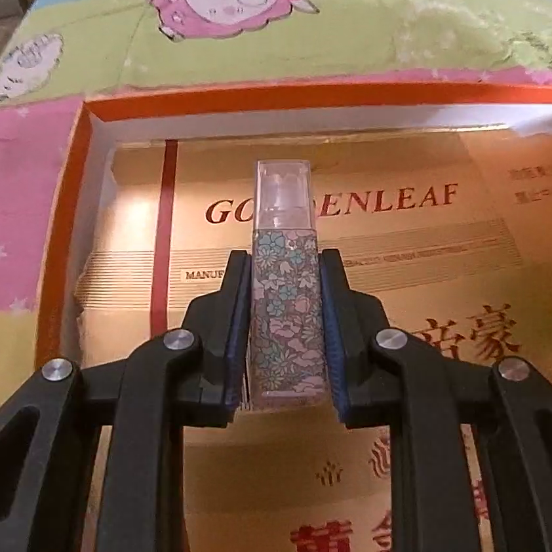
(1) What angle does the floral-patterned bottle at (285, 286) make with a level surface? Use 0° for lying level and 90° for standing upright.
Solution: 0 degrees
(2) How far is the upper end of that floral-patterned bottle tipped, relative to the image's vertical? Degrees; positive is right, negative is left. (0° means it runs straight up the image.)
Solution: 0
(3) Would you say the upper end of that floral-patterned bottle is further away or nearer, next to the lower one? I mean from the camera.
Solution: further away
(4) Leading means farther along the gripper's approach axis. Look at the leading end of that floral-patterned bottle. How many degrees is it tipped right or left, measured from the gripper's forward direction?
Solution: 0 degrees
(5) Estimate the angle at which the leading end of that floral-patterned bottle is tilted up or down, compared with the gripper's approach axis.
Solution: 36 degrees up
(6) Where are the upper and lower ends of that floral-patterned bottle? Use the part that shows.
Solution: (285, 160) and (286, 410)
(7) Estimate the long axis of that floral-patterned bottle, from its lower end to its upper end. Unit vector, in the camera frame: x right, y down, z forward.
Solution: x=0.01, y=-0.93, z=0.37
